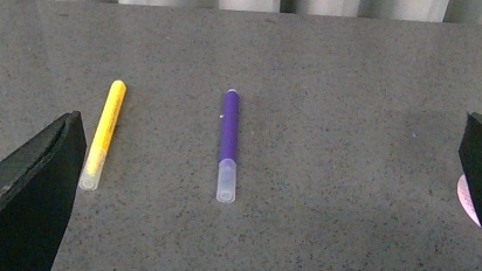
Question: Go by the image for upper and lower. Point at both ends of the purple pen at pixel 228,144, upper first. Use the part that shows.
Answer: 232,89 and 225,202

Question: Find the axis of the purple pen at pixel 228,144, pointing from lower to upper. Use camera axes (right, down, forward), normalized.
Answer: x=0.03, y=-0.74, z=0.67

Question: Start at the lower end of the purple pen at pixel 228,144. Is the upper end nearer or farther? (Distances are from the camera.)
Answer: farther

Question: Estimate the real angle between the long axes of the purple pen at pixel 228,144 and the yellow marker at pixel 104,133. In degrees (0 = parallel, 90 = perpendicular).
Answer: 2°

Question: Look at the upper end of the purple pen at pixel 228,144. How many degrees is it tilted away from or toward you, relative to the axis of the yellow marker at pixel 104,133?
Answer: 1° toward me

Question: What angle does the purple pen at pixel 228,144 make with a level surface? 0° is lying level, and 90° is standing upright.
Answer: 4°

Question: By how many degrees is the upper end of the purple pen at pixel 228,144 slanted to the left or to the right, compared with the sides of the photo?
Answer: 4° to the right

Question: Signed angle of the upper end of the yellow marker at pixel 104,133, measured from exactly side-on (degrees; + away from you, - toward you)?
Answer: 42

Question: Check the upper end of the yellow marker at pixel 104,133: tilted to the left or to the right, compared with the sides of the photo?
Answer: to the right

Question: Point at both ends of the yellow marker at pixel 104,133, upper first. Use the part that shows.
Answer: 121,81 and 86,189

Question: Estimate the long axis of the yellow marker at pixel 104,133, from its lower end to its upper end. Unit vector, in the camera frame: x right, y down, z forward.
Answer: x=0.00, y=-0.73, z=0.68

